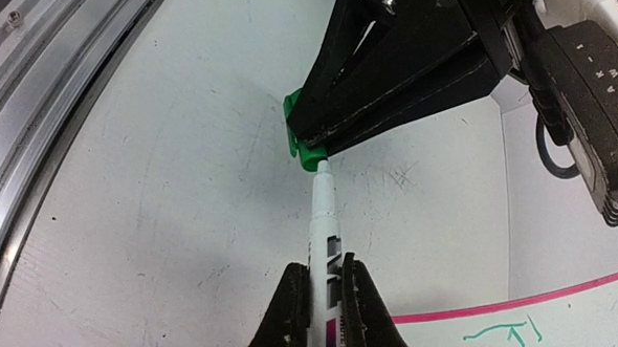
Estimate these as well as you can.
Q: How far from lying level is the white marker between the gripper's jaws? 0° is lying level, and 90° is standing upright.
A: 25°.
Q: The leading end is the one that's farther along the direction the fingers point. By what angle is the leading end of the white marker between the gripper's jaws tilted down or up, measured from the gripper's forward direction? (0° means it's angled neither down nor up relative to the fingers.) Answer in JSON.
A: {"direction": "up", "degrees": 2}
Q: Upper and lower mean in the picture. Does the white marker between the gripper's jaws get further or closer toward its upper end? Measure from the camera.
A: Further.
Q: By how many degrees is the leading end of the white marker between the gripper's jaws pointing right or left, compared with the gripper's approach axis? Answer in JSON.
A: {"direction": "none", "degrees": 0}
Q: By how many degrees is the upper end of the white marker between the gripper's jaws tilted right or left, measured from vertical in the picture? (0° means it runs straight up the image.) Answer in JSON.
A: {"direction": "left", "degrees": 1}
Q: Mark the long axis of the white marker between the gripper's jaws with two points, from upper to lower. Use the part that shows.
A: (x=323, y=160) and (x=326, y=346)
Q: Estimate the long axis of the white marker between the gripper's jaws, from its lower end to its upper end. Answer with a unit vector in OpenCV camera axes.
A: x=0.03, y=-0.66, z=0.75
